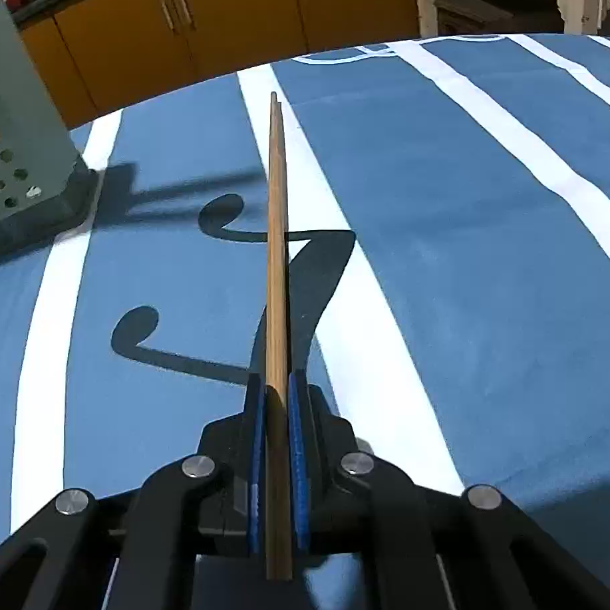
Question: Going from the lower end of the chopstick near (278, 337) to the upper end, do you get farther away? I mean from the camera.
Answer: Yes

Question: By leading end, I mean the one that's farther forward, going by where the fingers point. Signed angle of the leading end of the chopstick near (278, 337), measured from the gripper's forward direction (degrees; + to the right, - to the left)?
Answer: 0

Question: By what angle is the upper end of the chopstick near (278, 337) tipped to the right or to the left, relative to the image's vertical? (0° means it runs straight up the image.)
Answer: 0 deg

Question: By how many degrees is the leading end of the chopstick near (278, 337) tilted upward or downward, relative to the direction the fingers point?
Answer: Up by 33 deg

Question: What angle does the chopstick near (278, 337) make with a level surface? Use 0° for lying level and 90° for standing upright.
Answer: 3 deg

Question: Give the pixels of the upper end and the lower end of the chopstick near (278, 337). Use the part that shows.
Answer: (276, 92) and (279, 580)

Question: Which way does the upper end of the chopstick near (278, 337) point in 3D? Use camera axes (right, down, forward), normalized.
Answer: x=-0.05, y=-0.78, z=0.63

